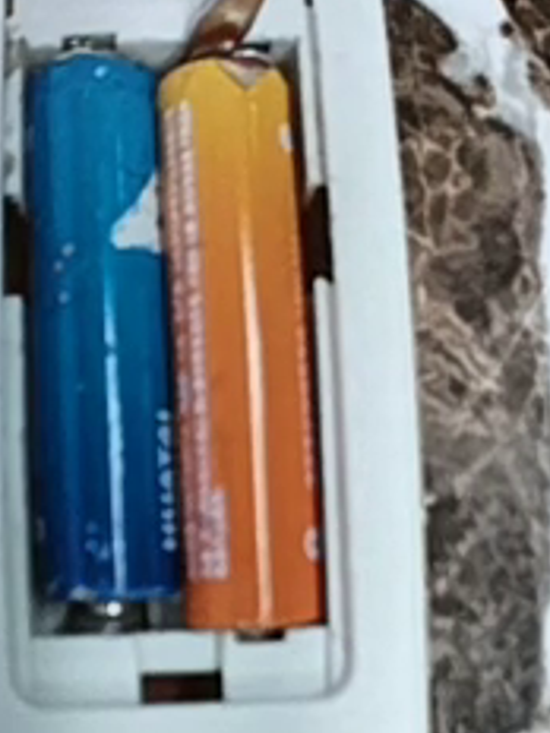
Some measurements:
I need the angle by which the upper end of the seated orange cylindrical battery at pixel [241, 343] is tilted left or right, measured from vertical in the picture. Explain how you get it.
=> Ends: upper [223, 55]; lower [255, 630]
Result: Left by 3 degrees.
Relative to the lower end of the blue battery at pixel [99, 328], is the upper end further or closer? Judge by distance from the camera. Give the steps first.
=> Ends: upper [96, 51]; lower [105, 605]
Axis, lower to upper (right, down, forward): x=-0.04, y=-0.98, z=0.20
Result: Further.
